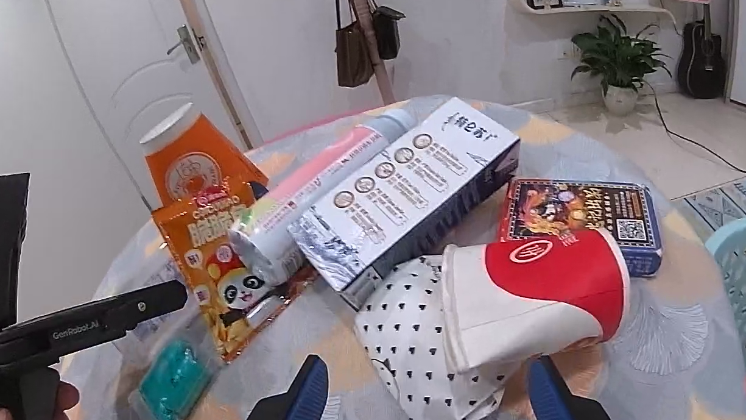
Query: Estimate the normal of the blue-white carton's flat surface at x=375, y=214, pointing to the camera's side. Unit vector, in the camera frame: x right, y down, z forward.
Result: x=-0.24, y=-0.55, z=-0.80
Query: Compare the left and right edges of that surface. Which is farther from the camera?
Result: Left
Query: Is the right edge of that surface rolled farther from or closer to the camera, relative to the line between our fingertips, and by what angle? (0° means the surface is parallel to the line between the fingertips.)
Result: Closer by 6 degrees
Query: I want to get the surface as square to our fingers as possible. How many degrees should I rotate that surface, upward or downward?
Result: Turn it down by 39 degrees
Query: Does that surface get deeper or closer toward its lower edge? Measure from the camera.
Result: Closer
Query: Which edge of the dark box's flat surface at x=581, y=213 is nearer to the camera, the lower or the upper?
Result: Lower
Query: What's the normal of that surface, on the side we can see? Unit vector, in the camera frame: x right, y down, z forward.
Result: x=-0.32, y=-0.73, z=-0.60
